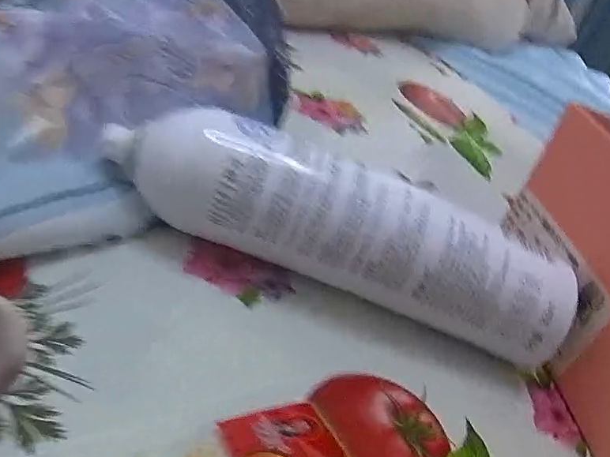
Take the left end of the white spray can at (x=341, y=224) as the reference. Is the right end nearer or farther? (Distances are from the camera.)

Farther

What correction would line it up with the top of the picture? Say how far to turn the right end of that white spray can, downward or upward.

Turn it 23 degrees upward

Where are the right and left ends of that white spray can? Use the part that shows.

(x=569, y=335) and (x=100, y=138)

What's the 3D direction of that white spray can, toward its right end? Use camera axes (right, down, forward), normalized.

(0.93, 0.37, 0.09)

